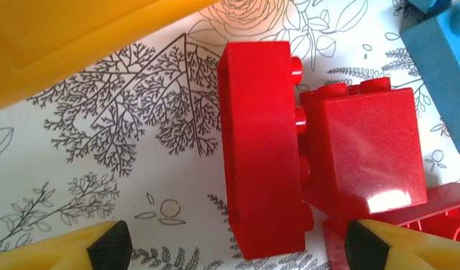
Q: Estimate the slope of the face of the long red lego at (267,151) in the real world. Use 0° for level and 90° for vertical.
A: 1 degree.
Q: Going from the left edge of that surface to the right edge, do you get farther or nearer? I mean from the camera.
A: Farther.
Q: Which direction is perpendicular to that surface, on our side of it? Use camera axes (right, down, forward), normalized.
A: (0.13, 0.02, -0.99)
